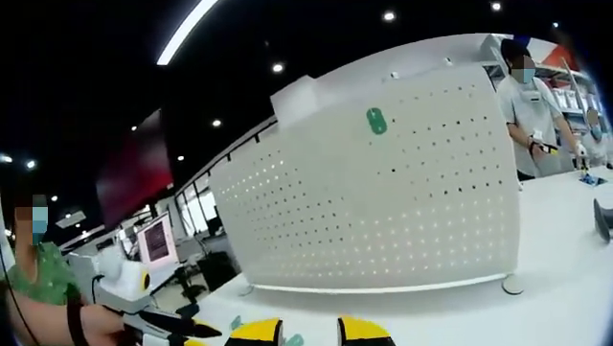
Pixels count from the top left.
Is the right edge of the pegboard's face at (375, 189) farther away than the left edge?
No.
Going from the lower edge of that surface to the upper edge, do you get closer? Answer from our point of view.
Yes.
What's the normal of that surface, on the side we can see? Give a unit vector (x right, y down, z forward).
[-0.51, 0.12, -0.85]
